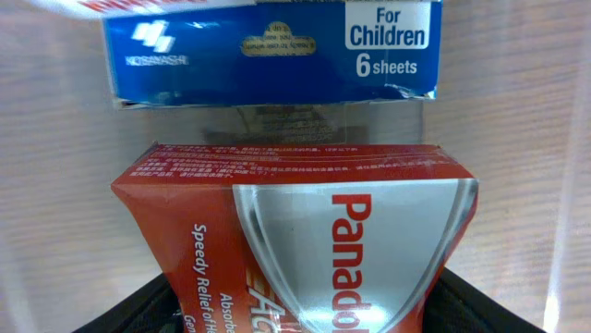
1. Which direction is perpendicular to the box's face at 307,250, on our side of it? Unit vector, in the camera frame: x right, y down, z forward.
(-0.01, 0.34, -0.94)
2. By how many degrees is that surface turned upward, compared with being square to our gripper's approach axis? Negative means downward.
6
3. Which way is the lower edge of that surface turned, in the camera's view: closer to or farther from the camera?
Farther from the camera.
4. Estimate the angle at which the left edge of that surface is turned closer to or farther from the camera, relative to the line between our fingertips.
0 degrees.
